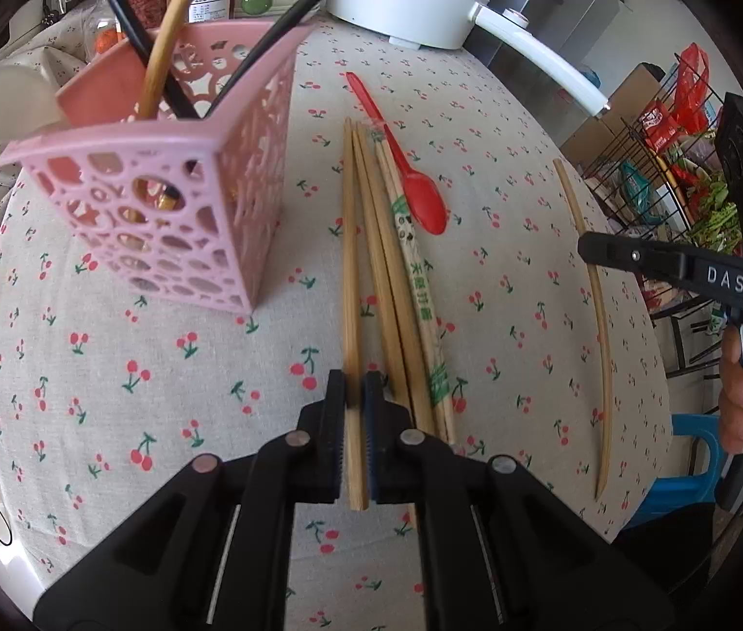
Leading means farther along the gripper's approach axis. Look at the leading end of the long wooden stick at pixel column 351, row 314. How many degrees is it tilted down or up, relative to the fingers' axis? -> Up by 54 deg.
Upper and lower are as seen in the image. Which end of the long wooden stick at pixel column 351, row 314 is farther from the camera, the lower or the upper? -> Upper.
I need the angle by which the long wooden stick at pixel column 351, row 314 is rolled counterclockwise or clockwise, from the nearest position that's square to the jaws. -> Counterclockwise by 2 deg.
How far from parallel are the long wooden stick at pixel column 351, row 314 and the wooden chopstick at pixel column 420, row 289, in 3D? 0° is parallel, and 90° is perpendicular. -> 7 deg.
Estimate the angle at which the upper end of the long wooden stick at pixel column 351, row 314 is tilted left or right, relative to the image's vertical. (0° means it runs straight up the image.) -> Left by 1 deg.
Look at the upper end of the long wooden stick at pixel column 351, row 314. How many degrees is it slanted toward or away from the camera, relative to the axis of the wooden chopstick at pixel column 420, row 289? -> Away by 2 deg.
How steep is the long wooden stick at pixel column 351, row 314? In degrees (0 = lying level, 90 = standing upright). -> 0 deg.
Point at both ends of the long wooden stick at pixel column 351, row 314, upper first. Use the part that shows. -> column 347, row 118 and column 356, row 510
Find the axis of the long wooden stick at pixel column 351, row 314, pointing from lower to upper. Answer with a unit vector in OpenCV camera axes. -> [-0.04, -0.95, 0.31]
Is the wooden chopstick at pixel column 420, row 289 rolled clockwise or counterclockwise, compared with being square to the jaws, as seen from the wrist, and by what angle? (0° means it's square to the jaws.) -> Counterclockwise by 10 deg.
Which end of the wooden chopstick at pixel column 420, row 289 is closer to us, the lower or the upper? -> Lower.
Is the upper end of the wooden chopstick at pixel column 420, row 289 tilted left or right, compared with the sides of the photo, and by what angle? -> Left by 13 deg.
